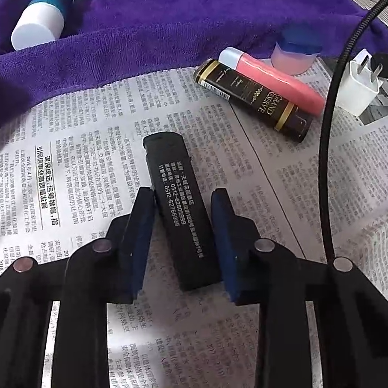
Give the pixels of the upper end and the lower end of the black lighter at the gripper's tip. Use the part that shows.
161,131 and 203,287

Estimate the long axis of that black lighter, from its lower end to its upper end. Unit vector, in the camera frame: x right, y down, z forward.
x=-0.26, y=-0.91, z=0.31

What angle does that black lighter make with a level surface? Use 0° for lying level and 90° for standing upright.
0 degrees

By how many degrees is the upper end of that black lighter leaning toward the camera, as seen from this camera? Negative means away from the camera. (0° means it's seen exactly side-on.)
-17

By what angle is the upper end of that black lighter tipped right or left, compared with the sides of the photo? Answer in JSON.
{"direction": "left", "degrees": 15}

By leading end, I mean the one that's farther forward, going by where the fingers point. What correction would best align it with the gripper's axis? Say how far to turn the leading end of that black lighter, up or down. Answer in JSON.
{"turn": "down", "degrees": 41}

